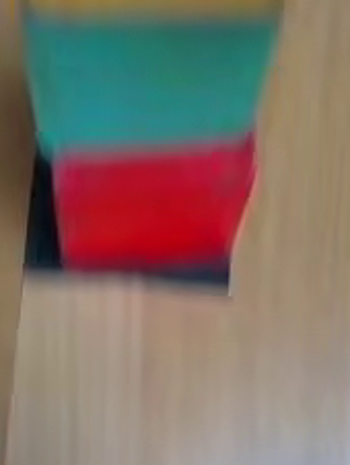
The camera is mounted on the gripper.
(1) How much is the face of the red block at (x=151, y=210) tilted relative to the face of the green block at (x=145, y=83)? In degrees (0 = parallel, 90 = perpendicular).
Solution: 1 degree.
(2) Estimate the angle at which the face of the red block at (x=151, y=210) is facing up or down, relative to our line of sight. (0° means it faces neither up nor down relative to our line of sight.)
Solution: 63 degrees down.
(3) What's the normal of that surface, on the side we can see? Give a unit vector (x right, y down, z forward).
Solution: x=0.07, y=0.90, z=-0.44
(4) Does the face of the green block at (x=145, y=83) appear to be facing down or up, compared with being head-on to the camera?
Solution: Down.
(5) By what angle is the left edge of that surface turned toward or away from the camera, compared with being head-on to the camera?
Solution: 4 degrees toward.
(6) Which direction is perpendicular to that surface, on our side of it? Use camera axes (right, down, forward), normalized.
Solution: x=0.05, y=0.89, z=-0.44
